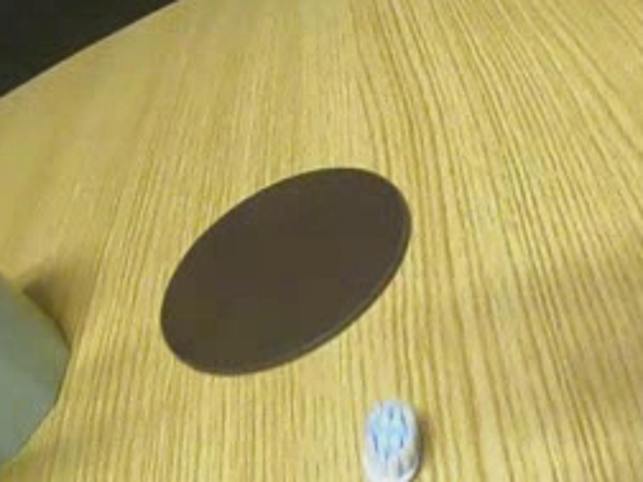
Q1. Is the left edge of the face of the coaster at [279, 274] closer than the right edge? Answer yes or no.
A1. No

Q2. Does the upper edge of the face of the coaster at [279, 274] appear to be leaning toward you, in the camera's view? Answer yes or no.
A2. No

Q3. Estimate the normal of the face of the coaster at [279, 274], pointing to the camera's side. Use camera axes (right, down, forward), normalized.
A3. (-0.45, -0.67, -0.59)

